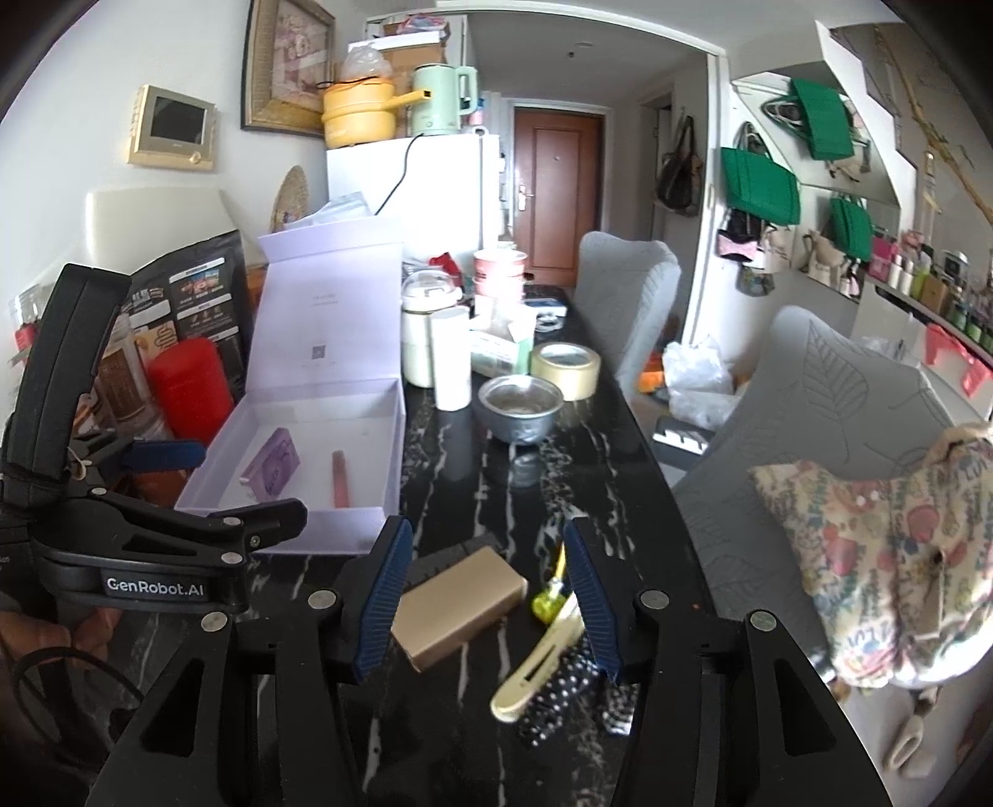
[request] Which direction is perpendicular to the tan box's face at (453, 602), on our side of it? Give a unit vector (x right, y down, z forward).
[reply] x=0.01, y=-0.84, z=-0.53
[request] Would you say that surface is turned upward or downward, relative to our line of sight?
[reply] Upward
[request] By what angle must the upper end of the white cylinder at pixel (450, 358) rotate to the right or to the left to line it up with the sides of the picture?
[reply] Turn it 5 degrees to the right
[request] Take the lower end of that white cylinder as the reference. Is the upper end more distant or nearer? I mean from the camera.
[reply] Nearer
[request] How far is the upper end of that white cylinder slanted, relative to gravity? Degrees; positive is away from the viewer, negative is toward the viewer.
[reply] 1
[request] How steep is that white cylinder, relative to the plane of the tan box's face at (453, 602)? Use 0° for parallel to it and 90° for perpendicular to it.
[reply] 88 degrees
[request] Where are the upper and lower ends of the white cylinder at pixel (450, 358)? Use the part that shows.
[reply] (446, 307) and (455, 410)
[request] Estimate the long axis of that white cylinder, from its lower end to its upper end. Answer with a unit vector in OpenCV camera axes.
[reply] x=-0.02, y=-0.85, z=-0.52
